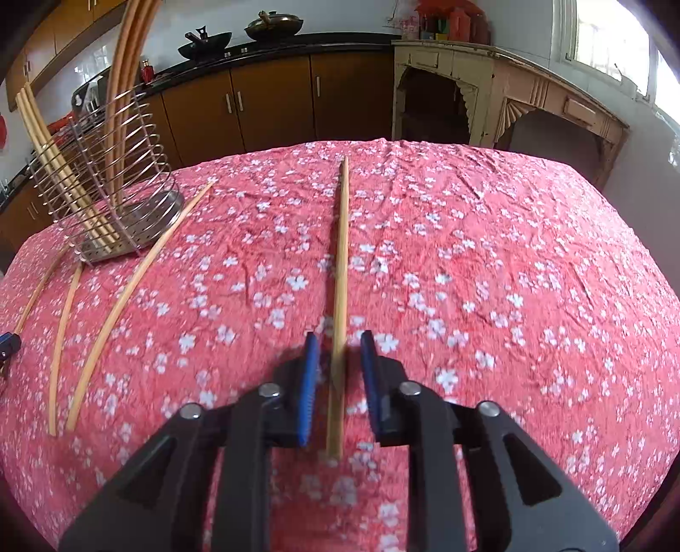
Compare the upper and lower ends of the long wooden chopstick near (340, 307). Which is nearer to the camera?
The lower end

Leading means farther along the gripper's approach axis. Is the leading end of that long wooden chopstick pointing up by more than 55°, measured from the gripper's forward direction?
No

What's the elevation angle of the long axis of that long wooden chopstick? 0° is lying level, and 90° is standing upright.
0°

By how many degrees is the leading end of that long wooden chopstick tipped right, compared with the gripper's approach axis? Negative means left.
2

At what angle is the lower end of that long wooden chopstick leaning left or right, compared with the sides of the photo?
2° left

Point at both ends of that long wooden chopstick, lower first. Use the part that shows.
(334, 458) and (346, 156)

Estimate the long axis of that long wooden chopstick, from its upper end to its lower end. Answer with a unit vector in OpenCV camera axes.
x=-0.03, y=0.77, z=-0.64

